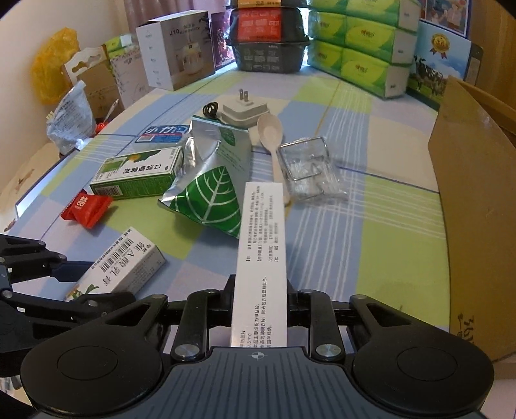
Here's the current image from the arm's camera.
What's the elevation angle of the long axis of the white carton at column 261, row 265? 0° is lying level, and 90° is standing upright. 2 degrees
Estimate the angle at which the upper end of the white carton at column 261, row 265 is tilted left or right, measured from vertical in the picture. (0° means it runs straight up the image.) 2 degrees right
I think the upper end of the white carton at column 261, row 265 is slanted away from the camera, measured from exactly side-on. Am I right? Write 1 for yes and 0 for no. 1
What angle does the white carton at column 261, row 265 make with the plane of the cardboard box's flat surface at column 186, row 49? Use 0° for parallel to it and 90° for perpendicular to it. 39 degrees
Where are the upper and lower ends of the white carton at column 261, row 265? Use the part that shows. column 263, row 182 and column 258, row 348
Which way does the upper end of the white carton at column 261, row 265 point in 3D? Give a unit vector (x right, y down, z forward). [0.04, -0.72, 0.69]
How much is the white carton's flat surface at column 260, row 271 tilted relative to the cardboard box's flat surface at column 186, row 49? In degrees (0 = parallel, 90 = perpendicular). 88 degrees
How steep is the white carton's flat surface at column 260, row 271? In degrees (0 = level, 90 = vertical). 3 degrees
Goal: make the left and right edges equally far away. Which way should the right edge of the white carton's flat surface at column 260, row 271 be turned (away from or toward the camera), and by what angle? Turn it 1 degree away from the camera
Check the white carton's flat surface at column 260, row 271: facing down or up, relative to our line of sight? Up
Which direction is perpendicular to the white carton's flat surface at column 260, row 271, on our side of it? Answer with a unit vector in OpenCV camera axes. [-0.02, -0.69, -0.73]
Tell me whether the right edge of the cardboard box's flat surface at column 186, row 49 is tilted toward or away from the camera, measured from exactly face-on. Away from the camera
